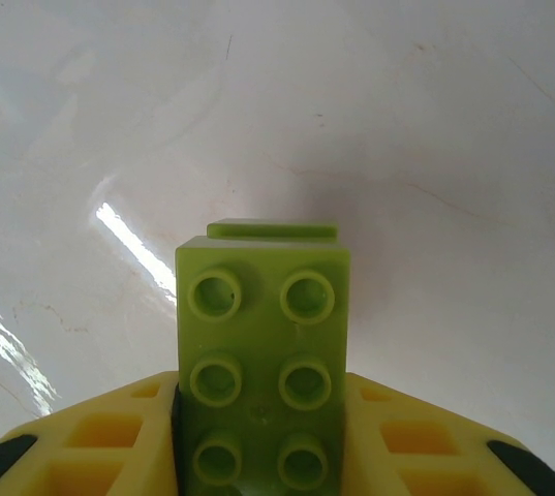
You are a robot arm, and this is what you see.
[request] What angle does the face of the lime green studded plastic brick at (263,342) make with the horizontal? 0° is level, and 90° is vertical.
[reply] 8 degrees
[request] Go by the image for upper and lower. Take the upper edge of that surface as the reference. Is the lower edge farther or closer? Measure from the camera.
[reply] farther
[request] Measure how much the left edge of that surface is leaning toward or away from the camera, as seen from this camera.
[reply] 2 degrees away from the camera
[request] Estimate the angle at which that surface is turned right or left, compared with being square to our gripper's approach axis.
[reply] 3 degrees left
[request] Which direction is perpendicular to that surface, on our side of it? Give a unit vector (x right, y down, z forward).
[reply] (0.00, 0.12, -0.99)
